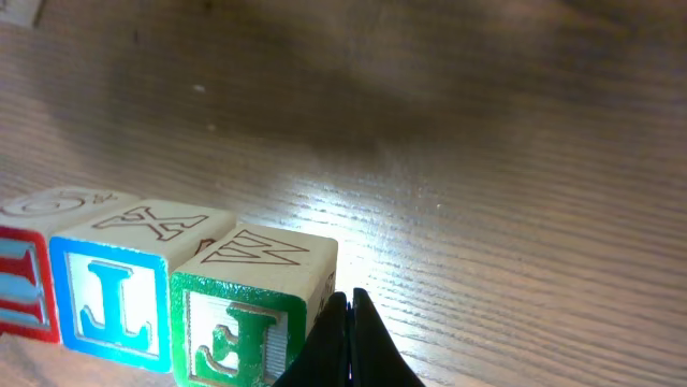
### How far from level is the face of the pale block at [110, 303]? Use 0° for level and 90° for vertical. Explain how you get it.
Normal (right, down, forward): (-0.14, 0.18, -0.97)
Up: (-0.16, 0.18, -0.97)
Result: 1°

